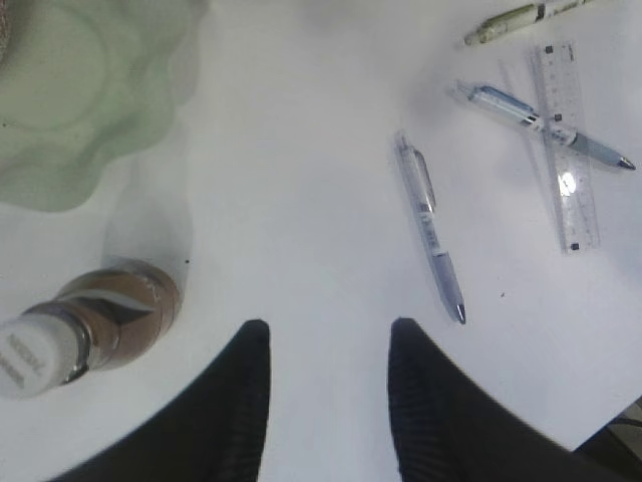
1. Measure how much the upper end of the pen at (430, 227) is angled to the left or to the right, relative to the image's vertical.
17 degrees left
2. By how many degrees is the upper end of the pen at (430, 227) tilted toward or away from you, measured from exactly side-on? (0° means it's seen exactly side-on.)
5 degrees toward
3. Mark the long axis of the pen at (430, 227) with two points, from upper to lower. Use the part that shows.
(402, 132) and (459, 324)
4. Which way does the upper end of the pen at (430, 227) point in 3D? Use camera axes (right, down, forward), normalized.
(-0.29, -0.96, -0.04)
